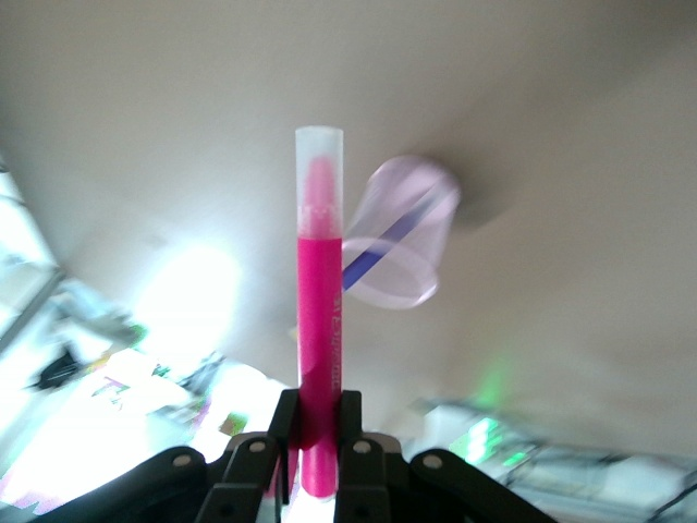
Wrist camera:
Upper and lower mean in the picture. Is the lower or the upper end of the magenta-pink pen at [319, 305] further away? The lower end
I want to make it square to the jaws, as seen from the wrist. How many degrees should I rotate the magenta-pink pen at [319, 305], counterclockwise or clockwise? Turn it 1° counterclockwise
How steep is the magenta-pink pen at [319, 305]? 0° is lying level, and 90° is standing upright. 48°
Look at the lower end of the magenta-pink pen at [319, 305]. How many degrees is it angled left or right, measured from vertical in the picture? 0°
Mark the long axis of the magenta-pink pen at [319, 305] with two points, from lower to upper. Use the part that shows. [320, 497] and [319, 127]
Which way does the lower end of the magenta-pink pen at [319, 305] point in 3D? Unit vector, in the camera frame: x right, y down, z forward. [-0.01, 0.99, 0.11]
